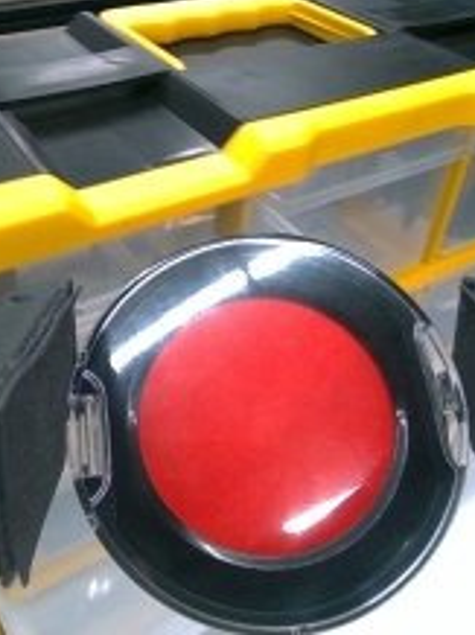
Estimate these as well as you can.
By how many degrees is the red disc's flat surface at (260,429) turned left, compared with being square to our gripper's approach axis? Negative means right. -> -4
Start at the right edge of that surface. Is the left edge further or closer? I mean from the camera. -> Closer.
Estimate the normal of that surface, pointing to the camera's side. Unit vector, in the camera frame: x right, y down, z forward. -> x=0.11, y=-0.26, z=-0.96
